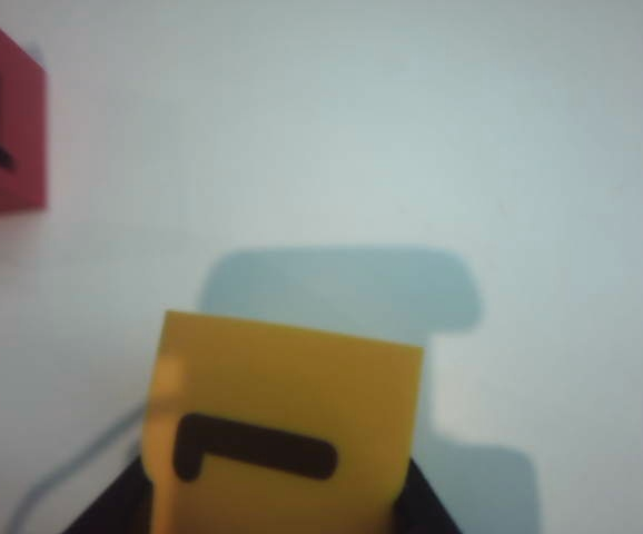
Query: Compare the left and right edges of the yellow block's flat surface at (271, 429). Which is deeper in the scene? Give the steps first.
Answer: Normal (right, down, forward): x=-0.14, y=-0.24, z=-0.96
Result: Left
